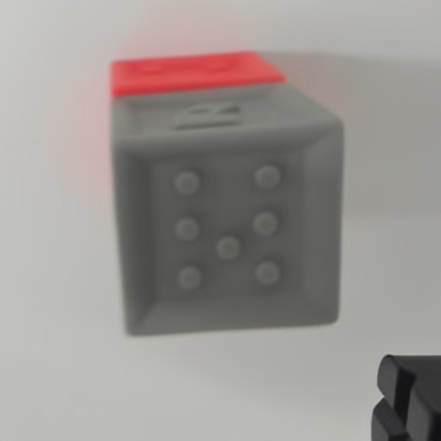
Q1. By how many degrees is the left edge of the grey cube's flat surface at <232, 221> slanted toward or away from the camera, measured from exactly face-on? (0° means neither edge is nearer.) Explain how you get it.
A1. Normal (right, down, forward): x=0.14, y=0.34, z=-0.93
Result: toward by 10°

